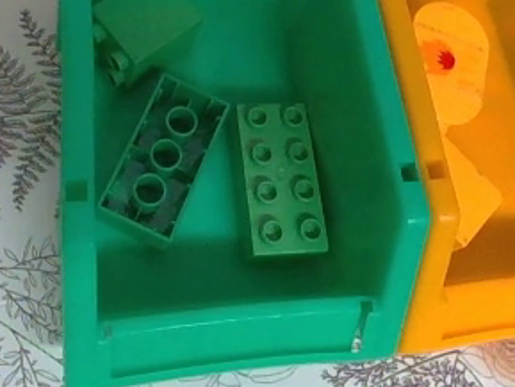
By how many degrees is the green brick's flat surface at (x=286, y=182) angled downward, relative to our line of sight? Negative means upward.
-16
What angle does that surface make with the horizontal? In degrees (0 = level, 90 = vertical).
3°.
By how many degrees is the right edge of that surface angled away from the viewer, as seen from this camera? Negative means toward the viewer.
16
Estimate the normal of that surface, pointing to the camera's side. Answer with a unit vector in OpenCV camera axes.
x=0.22, y=-0.25, z=-0.94
